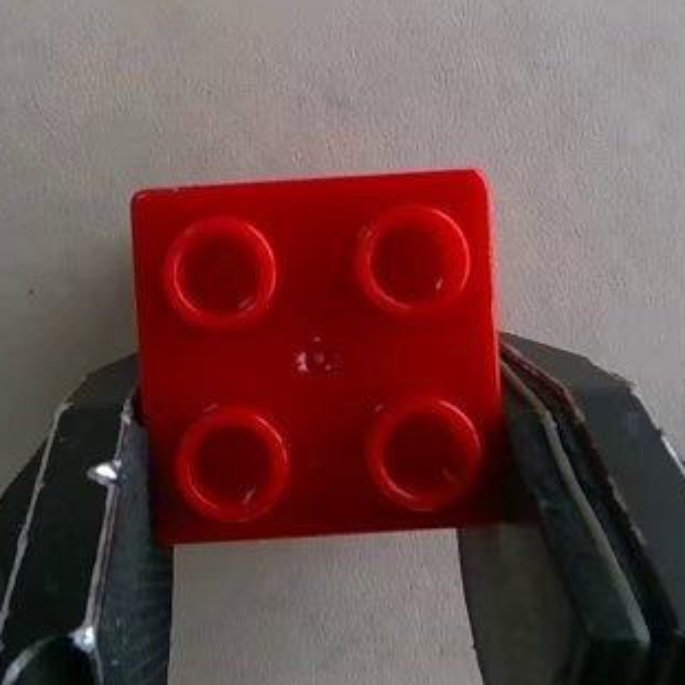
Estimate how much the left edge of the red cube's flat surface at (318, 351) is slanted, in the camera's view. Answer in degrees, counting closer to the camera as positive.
2
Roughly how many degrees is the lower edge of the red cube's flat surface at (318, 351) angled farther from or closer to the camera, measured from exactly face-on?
3° farther.
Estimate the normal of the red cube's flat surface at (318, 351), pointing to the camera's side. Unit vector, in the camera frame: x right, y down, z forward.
[0.06, 0.04, -1.00]
